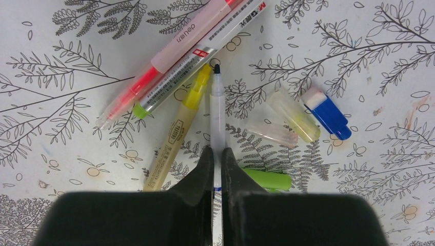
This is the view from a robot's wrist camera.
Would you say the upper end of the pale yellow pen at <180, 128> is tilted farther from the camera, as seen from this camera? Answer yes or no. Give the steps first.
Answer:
Ends: upper <210, 65>; lower <148, 193>
Axis, lower to upper (right, down, forward): (0.45, -0.81, -0.38)
Result: no
